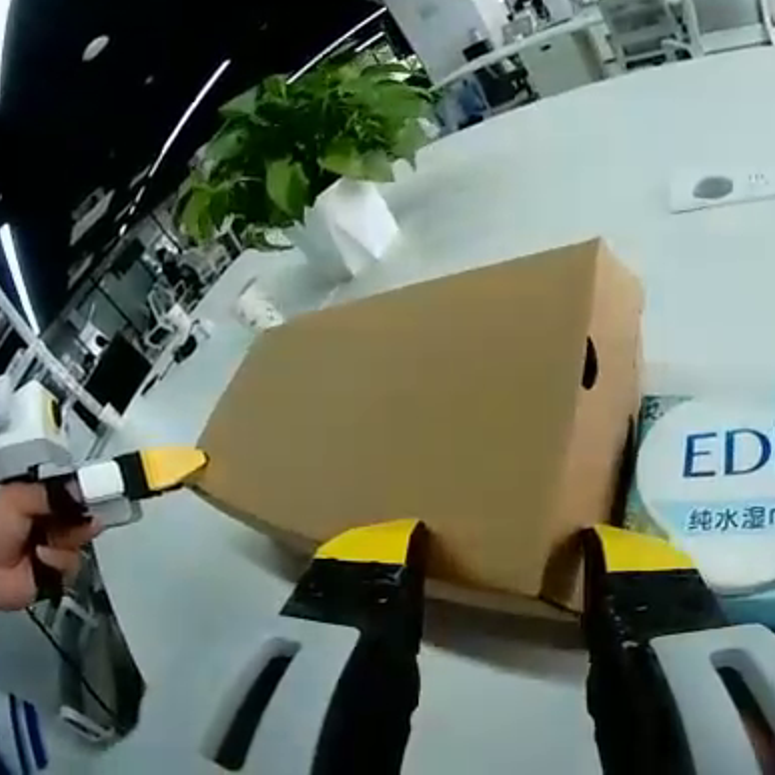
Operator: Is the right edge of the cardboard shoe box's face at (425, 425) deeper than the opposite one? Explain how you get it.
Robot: Normal (right, down, forward): [-0.62, -0.50, -0.60]
Result: No.
